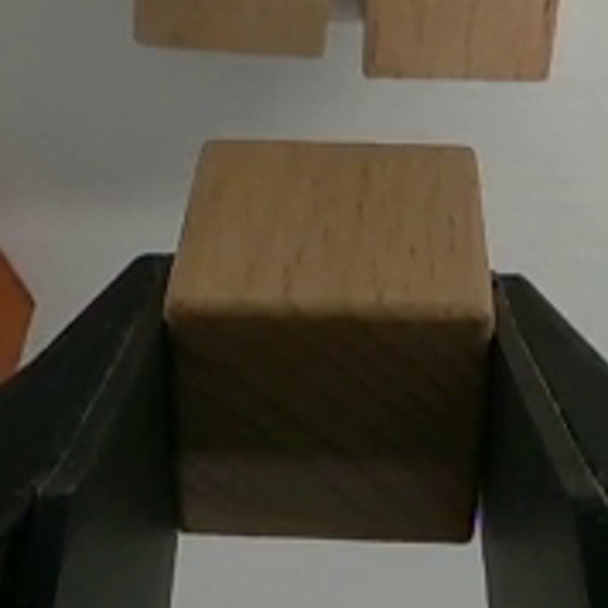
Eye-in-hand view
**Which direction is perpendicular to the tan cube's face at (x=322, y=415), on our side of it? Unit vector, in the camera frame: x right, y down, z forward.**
x=-0.08, y=0.58, z=-0.81

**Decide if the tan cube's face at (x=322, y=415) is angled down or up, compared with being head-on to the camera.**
Down

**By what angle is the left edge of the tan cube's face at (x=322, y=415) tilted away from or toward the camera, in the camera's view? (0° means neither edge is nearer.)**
5 degrees away

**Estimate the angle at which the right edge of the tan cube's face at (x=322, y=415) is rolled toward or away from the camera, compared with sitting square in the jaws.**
3 degrees toward

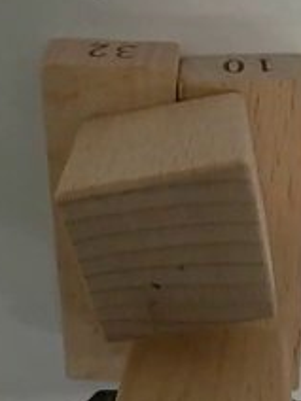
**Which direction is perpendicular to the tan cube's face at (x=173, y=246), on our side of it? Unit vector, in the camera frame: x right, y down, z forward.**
x=-0.08, y=0.49, z=-0.87

